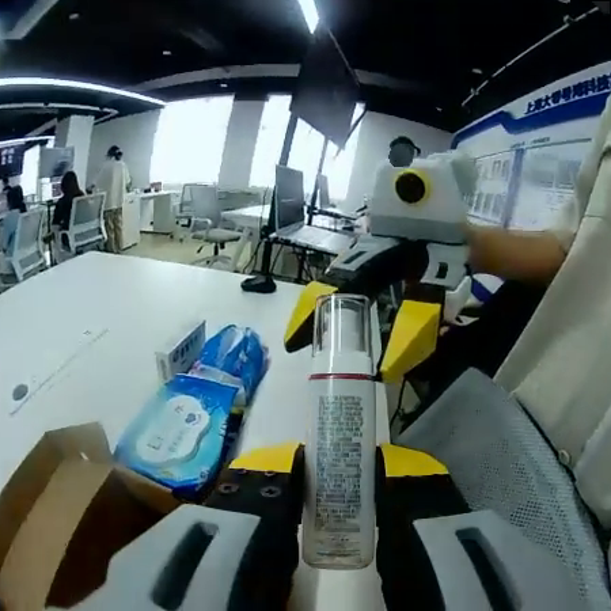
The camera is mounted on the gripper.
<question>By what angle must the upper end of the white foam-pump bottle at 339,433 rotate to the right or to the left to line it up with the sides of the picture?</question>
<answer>Turn it 2 degrees left.</answer>
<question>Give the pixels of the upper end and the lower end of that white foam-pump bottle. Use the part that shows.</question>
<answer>344,295 and 333,568</answer>
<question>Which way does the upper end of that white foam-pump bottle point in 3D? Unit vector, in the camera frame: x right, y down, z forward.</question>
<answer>[0.10, -0.88, 0.47]</answer>
